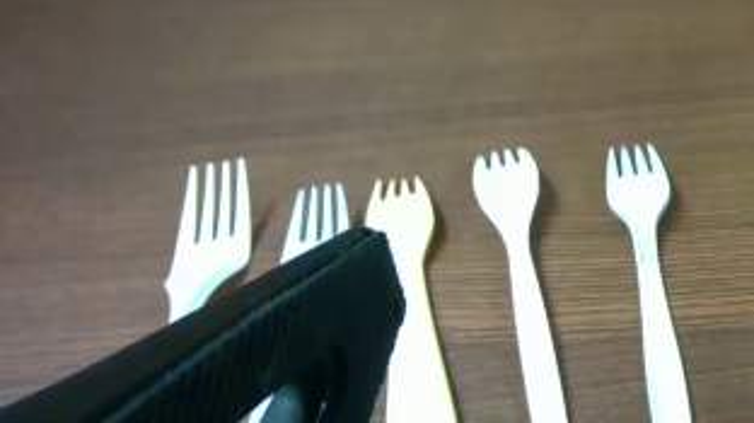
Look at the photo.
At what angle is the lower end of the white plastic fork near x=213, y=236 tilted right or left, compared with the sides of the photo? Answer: 20° left.
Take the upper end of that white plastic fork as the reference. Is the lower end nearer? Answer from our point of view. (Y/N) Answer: Y
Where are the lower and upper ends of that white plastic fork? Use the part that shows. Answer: x=183, y=321 and x=241, y=158
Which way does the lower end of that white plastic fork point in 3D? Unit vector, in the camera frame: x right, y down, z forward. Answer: [-0.02, 0.62, -0.78]
